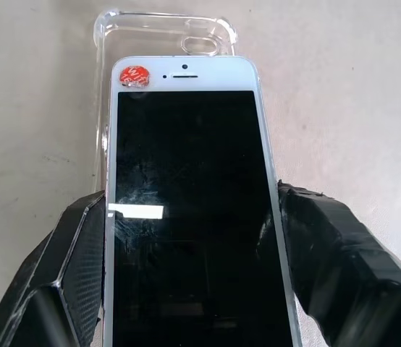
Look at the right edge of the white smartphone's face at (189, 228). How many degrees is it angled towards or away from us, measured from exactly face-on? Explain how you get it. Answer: Normal (right, down, forward): (0.13, -0.37, -0.92)
Result: away from us by 6 degrees
